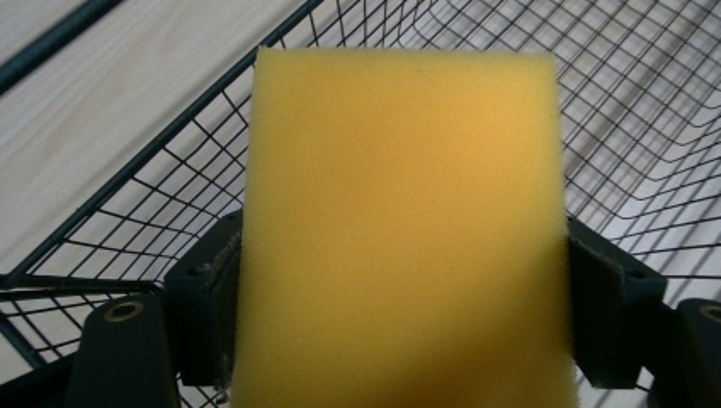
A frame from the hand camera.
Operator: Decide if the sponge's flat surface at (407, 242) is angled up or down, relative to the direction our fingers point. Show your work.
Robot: Normal (right, down, forward): (0.04, -0.10, -0.99)
Fingers: (0.00, -0.32, 0.95)
Result: Up.
